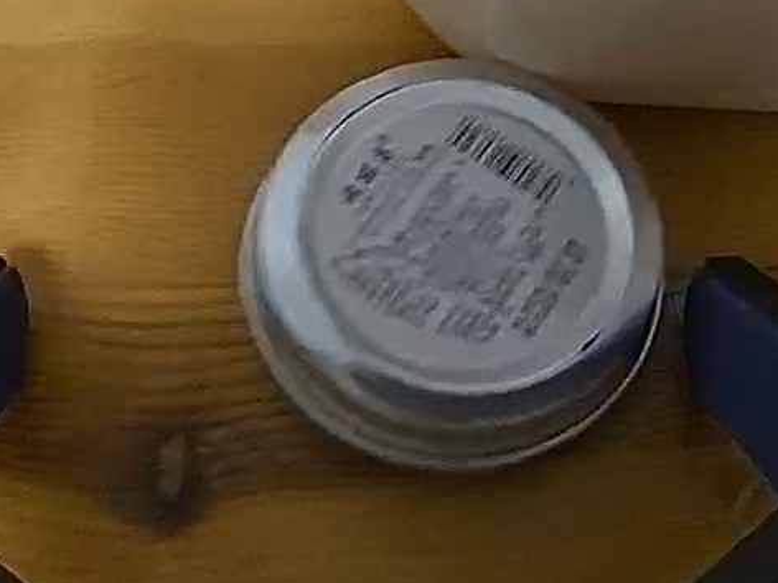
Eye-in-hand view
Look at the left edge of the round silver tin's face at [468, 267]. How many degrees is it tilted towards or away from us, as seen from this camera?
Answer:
8 deg towards
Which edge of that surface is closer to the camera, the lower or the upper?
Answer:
lower
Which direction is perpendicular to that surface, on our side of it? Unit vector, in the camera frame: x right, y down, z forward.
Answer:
x=0.07, y=-0.33, z=-0.94
